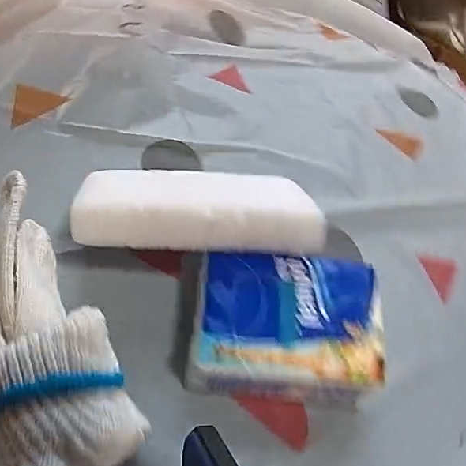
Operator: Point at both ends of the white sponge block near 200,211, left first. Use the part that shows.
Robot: 69,210 and 329,217
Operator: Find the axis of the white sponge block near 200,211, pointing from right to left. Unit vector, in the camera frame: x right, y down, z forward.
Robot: [-0.99, -0.02, -0.16]
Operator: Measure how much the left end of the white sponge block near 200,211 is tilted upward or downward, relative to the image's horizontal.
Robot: up by 1°
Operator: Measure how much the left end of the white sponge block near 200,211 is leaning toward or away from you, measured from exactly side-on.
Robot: toward by 5°
